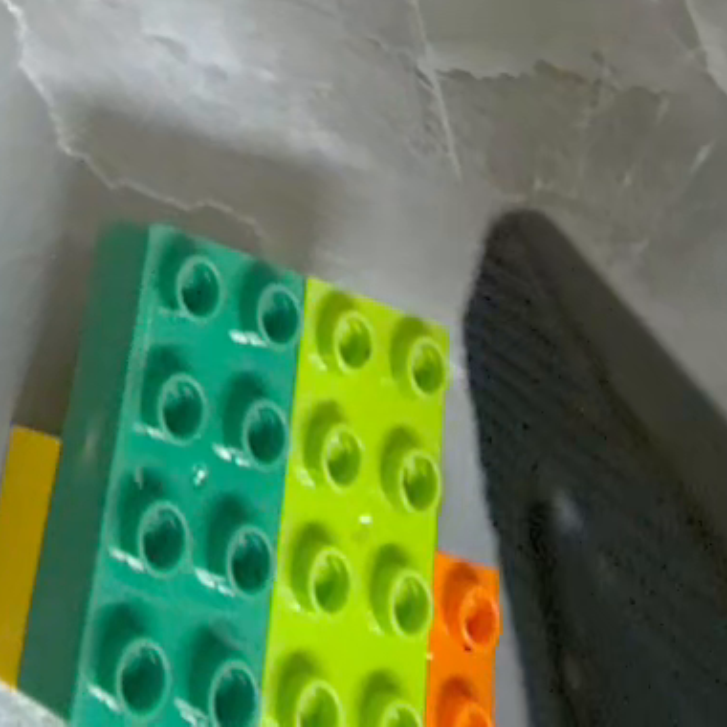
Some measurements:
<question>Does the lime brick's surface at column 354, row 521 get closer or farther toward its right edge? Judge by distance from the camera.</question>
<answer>Farther</answer>
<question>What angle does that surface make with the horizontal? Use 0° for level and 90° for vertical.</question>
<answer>1 degree</answer>
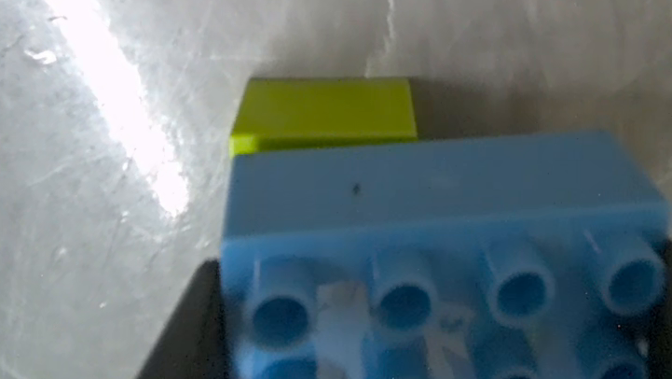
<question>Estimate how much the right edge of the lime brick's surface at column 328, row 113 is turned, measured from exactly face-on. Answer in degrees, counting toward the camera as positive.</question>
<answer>2</answer>
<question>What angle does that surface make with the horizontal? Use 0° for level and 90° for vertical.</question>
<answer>87 degrees</answer>
